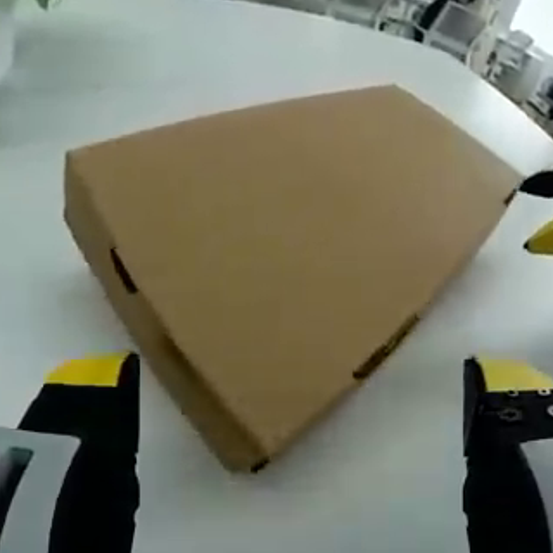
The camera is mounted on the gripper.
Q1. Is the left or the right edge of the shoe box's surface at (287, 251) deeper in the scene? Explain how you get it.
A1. Normal (right, down, forward): x=0.23, y=-0.57, z=-0.79
Result: right

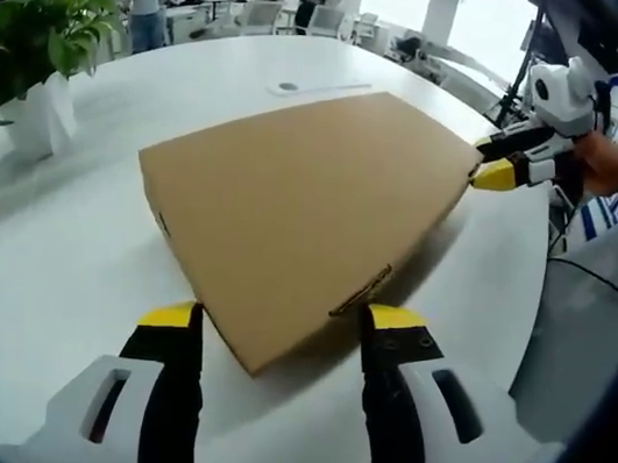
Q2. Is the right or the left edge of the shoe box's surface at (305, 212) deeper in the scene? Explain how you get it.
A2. Normal (right, down, forward): x=0.20, y=-0.56, z=-0.81
Result: right

